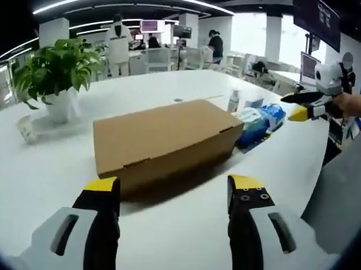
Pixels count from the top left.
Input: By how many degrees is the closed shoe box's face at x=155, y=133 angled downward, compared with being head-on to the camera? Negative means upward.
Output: -53
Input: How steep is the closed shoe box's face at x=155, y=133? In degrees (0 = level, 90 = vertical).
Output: 1°.
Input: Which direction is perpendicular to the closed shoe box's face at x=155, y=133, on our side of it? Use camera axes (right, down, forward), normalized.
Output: (0.05, -0.79, -0.61)
